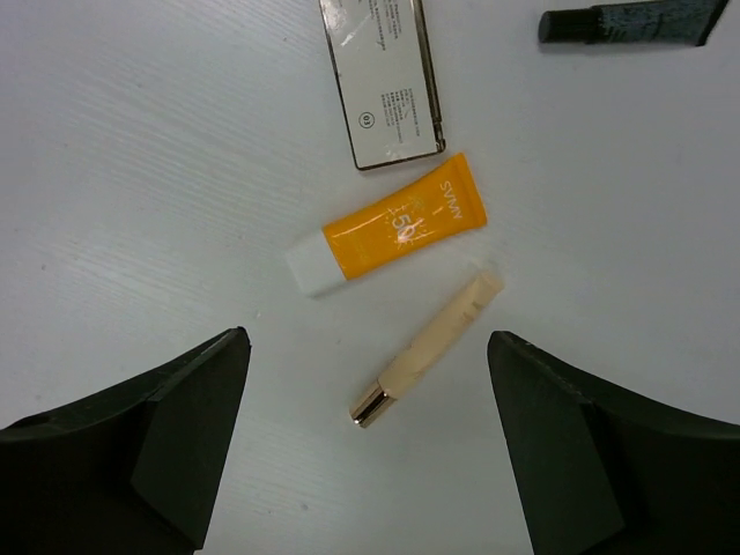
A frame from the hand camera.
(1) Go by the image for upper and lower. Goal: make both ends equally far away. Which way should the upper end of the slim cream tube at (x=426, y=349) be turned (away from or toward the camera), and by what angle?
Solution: Turn it 12° away from the camera
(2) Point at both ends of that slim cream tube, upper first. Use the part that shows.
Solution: (x=495, y=276) and (x=356, y=423)
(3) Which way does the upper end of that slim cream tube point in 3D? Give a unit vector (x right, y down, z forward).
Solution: (0.65, -0.74, -0.17)
